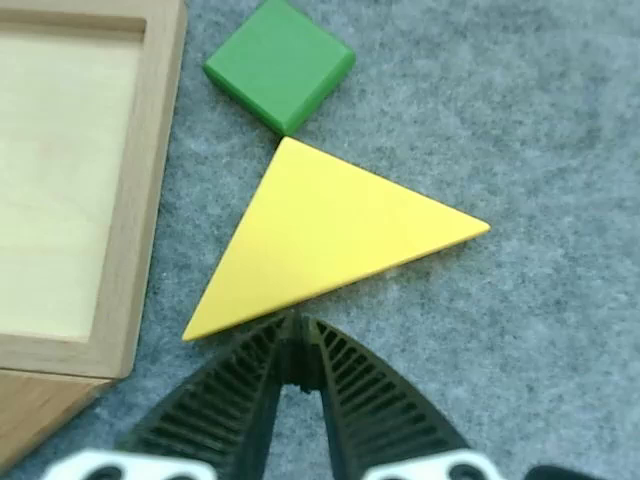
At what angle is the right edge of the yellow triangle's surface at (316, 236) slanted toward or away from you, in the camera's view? toward by 1 degree
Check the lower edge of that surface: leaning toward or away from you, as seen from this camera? toward
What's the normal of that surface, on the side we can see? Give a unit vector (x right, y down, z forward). [-0.02, -0.19, -0.98]
